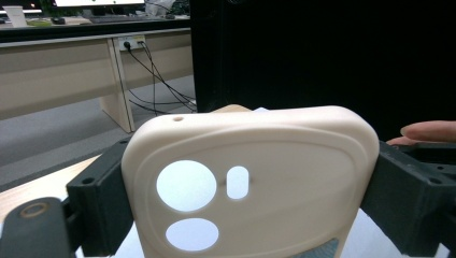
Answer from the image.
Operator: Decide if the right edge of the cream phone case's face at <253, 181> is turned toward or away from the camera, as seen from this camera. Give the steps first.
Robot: Normal (right, down, forward): (0.08, 0.36, -0.93)
Result: away from the camera
